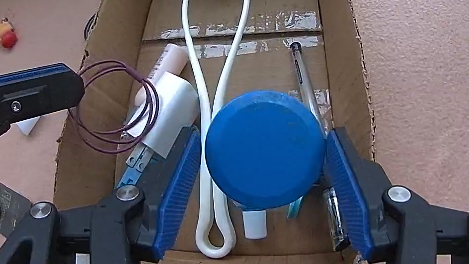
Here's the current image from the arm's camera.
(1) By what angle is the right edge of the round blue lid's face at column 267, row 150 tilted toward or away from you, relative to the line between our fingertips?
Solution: Toward by 2°.
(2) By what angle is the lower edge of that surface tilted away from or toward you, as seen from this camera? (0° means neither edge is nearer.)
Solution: Away by 7°.
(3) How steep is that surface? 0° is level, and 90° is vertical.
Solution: 21°.
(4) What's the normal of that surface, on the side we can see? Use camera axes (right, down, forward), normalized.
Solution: (-0.12, 0.06, -0.99)
